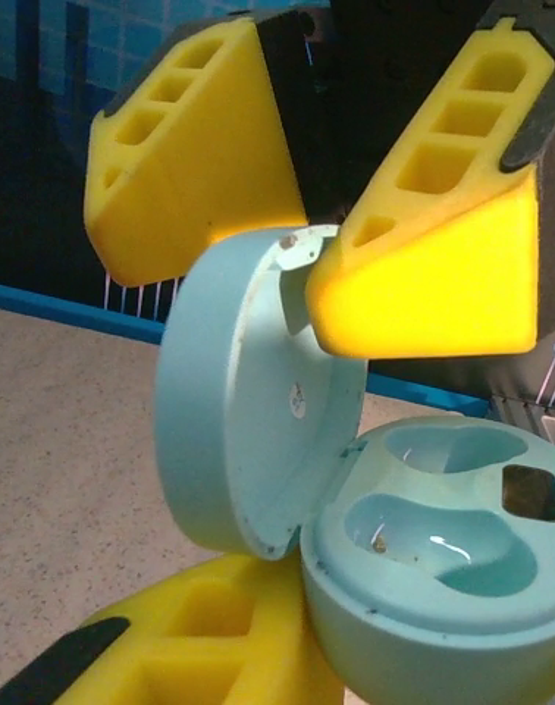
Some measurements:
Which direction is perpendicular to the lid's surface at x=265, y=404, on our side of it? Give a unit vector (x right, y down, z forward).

(0.93, 0.00, -0.36)

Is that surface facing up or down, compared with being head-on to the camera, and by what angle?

3° down

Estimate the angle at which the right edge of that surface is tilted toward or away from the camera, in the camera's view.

68° away from the camera

